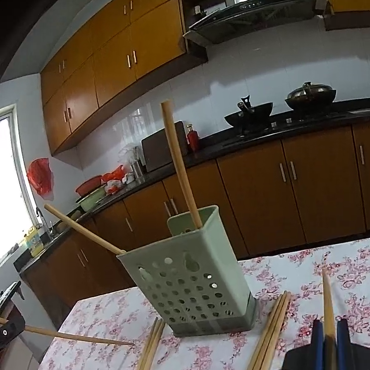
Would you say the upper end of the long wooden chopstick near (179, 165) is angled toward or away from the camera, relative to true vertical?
toward
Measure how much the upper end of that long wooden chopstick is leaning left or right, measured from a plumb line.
right by 2°
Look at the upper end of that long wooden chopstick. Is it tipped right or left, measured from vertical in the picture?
left
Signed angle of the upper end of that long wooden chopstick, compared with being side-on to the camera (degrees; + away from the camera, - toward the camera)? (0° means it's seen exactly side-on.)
-33
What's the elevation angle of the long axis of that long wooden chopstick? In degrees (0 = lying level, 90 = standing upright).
62°
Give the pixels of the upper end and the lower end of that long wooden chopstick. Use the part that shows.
(164, 101) and (200, 228)
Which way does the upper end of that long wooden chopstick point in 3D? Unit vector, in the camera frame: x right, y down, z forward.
x=-0.28, y=-0.77, z=-0.58
